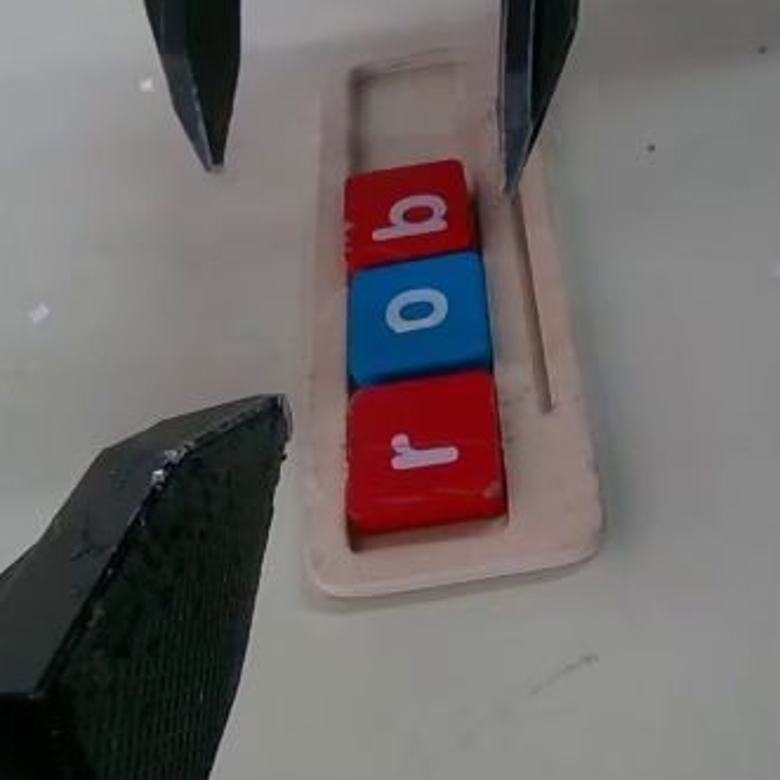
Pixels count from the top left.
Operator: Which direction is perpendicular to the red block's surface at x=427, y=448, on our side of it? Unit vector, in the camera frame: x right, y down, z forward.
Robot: x=-0.24, y=-0.58, z=-0.78
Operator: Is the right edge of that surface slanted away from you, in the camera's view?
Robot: no
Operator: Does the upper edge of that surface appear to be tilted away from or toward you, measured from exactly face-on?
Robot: away
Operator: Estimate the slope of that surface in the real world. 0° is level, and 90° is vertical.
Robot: 2 degrees
